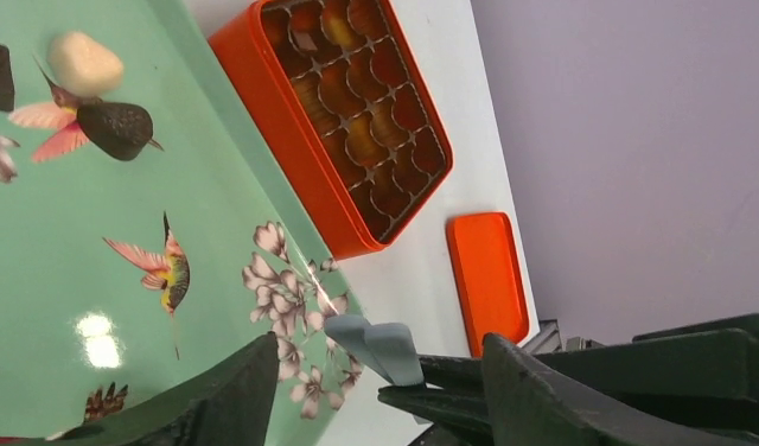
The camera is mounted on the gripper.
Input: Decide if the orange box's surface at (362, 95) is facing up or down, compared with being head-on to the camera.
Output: up
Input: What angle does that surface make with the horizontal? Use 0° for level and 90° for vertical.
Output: 3 degrees
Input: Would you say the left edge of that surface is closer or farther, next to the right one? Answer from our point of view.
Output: closer
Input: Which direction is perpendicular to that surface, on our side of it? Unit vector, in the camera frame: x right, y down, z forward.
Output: (0.77, -0.20, -0.61)
